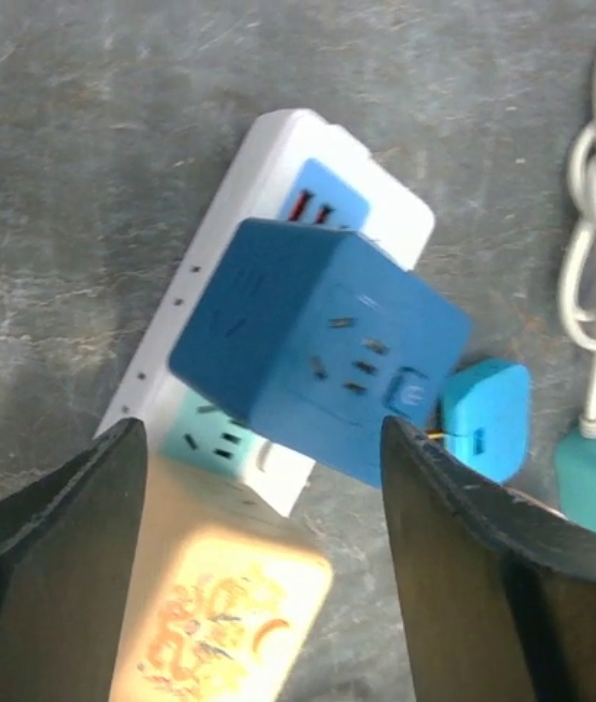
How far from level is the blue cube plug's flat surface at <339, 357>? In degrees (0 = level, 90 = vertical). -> 2 degrees
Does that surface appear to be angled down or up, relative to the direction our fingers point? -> Up
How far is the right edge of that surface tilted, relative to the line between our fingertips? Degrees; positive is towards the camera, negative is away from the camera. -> -28
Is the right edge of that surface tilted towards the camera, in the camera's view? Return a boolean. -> False
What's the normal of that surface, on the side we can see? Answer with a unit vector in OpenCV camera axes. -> [0.52, 0.21, -0.83]
